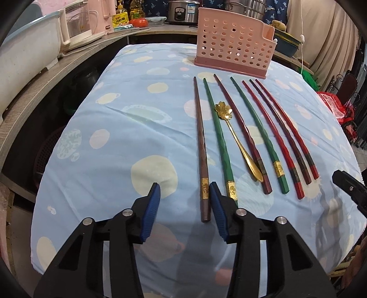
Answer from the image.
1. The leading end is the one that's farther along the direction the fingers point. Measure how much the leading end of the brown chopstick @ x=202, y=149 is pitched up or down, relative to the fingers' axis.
up by 40 degrees
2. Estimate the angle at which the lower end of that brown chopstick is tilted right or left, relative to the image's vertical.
right by 5 degrees
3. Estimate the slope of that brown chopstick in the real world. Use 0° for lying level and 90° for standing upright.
0 degrees
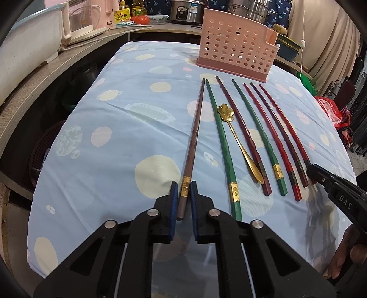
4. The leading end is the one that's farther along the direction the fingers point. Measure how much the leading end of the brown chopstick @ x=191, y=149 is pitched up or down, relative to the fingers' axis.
up by 39 degrees
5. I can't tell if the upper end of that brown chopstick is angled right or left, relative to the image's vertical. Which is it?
right
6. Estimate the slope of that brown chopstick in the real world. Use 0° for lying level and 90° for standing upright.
1 degree
